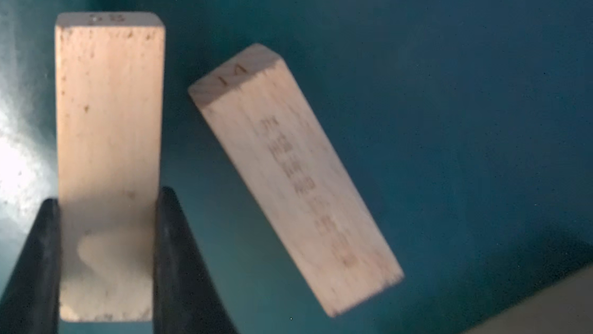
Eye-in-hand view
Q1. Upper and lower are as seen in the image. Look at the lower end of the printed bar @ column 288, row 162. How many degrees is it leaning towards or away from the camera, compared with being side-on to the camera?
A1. 43 degrees away

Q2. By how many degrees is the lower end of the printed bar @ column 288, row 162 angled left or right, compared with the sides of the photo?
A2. 29 degrees right

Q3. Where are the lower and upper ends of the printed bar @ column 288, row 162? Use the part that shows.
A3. column 369, row 307 and column 230, row 56

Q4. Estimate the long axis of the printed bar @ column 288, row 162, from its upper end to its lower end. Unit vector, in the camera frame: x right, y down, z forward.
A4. x=0.33, y=0.69, z=0.65

